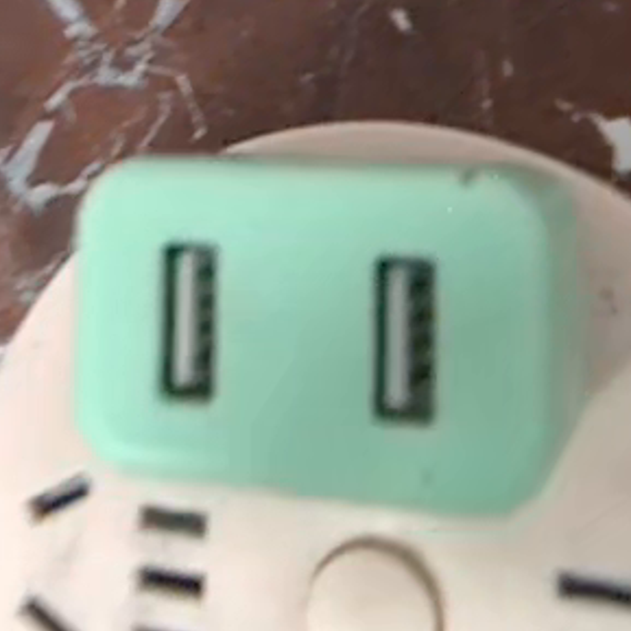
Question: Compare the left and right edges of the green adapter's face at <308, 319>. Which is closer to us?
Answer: right

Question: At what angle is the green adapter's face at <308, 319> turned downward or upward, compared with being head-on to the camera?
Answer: 4 degrees down

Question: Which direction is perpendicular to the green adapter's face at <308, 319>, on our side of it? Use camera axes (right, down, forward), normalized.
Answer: (-0.22, 0.07, -0.97)

